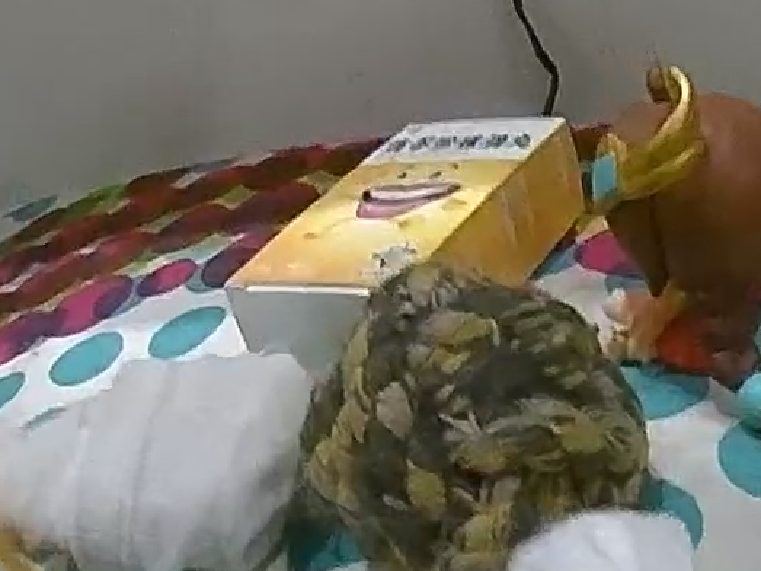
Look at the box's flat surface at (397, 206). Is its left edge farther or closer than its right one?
farther
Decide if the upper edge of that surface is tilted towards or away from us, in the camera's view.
away
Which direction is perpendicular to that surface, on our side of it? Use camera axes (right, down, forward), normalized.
[-0.30, -0.82, -0.48]
